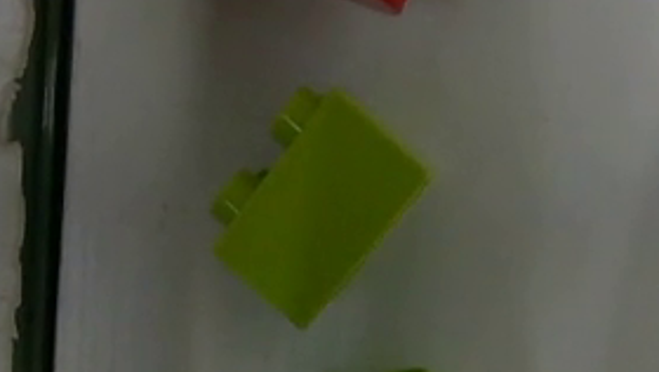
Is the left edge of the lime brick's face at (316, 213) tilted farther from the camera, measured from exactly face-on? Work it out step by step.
Normal (right, down, forward): (-0.13, 0.03, -0.99)
Result: Yes
